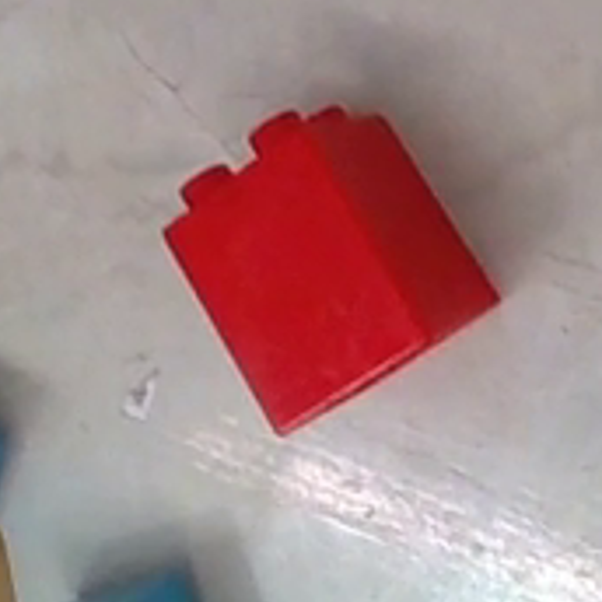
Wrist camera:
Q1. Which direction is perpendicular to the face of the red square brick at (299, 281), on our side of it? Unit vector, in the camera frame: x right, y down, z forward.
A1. x=-0.46, y=0.16, z=-0.87

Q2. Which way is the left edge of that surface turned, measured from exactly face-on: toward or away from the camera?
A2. Away from the camera.

